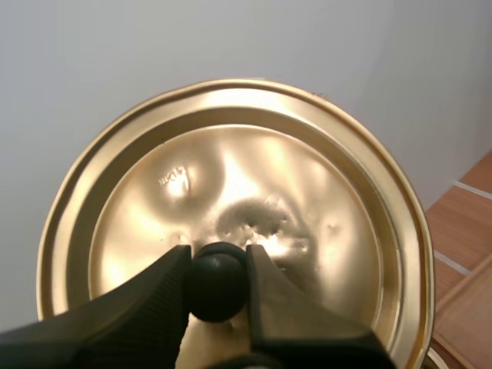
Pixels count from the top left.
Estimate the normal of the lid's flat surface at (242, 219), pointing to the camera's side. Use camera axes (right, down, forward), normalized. (-0.10, -0.08, -0.99)
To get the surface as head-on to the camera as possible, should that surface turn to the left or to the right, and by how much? Turn it to the right by 6 deg.
